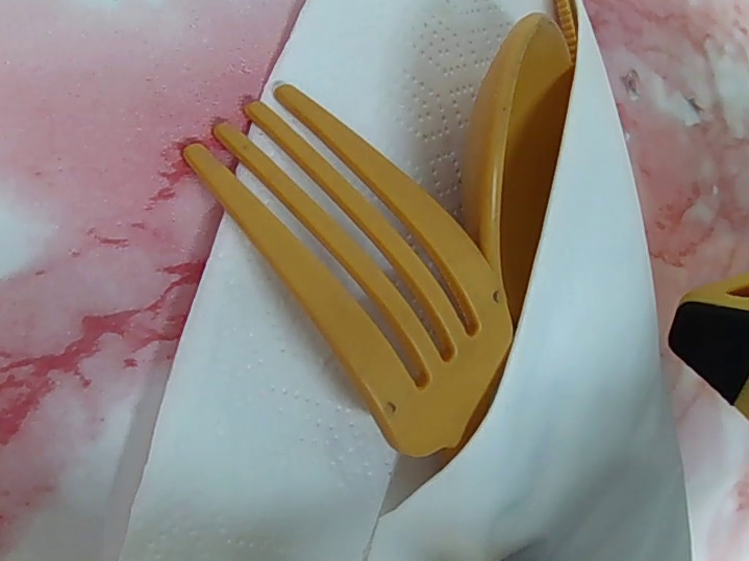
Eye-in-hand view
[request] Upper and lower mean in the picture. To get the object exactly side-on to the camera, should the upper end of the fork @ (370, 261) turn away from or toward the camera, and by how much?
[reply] turn it away from the camera by 5 degrees
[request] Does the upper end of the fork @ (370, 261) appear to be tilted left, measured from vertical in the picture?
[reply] yes
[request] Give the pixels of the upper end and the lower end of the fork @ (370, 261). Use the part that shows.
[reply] (246, 104) and (490, 423)
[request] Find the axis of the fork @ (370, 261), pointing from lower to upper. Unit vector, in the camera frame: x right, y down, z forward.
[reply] x=-0.60, y=-0.79, z=-0.11
